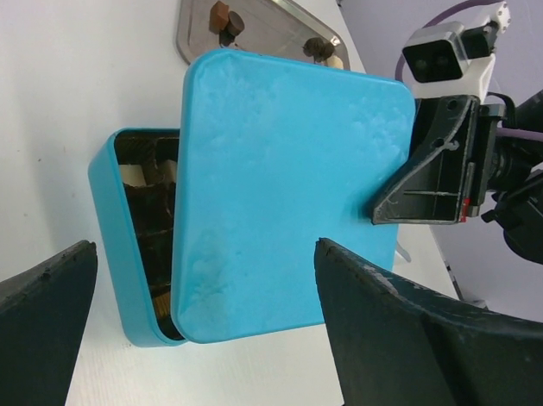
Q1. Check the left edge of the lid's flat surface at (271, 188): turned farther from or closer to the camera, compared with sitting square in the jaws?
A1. closer

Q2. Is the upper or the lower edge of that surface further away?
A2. lower

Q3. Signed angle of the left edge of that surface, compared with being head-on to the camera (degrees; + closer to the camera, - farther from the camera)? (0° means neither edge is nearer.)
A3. 34

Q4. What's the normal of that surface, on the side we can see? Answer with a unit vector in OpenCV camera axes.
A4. [0.55, 0.16, -0.82]

